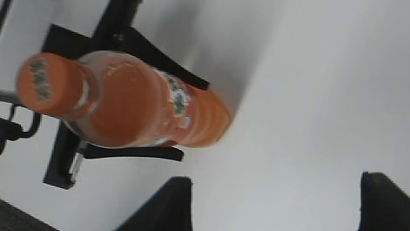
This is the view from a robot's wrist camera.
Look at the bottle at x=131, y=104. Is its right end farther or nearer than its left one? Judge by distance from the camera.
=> farther
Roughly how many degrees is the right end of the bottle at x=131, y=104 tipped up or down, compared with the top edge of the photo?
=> down by 12°
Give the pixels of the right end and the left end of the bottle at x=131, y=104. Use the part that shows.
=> x=228, y=125 and x=16, y=79
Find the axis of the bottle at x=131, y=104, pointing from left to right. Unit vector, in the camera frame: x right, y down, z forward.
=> (0.46, 0.11, 0.88)
